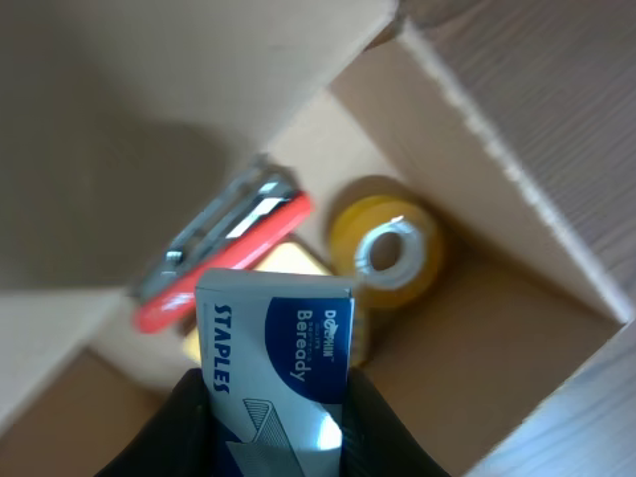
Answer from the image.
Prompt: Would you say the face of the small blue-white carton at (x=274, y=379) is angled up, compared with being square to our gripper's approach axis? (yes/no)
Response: yes

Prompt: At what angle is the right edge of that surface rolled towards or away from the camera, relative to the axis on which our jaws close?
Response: towards the camera by 3 degrees

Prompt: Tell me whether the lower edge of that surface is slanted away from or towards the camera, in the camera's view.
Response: away from the camera

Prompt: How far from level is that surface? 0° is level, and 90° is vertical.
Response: 13 degrees

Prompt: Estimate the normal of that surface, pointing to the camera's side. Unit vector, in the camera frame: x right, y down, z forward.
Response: [0.05, 0.15, -0.99]

